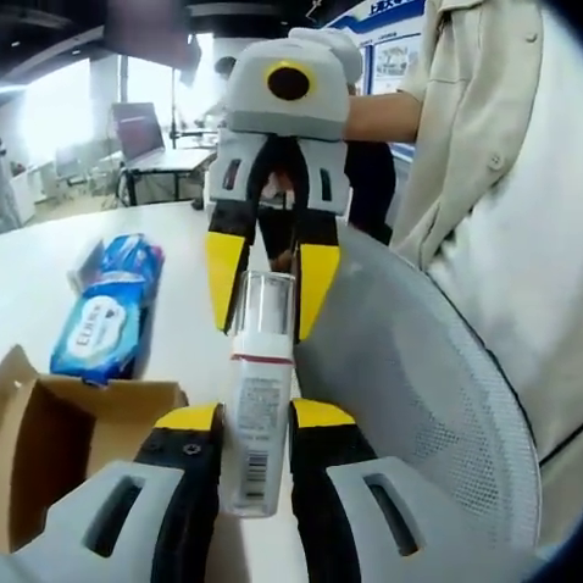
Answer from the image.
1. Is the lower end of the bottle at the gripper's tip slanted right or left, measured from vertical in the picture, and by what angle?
5 degrees left
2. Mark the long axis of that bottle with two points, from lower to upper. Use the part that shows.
[248, 518] and [268, 272]
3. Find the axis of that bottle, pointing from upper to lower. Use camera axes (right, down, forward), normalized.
(-0.03, 0.94, -0.33)
